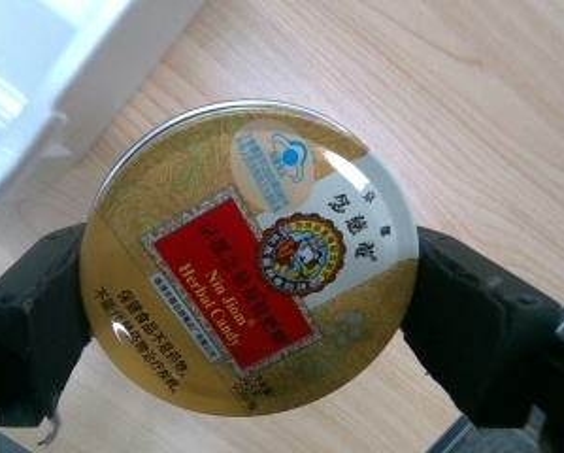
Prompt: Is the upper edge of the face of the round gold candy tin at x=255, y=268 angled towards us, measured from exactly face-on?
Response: Yes

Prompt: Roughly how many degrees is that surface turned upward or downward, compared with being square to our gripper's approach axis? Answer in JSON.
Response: {"direction": "up", "degrees": 1}

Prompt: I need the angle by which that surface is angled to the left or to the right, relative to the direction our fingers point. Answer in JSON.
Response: {"direction": "right", "degrees": 1}

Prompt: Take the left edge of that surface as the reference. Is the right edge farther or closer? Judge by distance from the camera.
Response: Farther

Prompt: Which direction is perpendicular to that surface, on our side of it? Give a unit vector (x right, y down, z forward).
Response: [0.19, 0.29, -0.94]

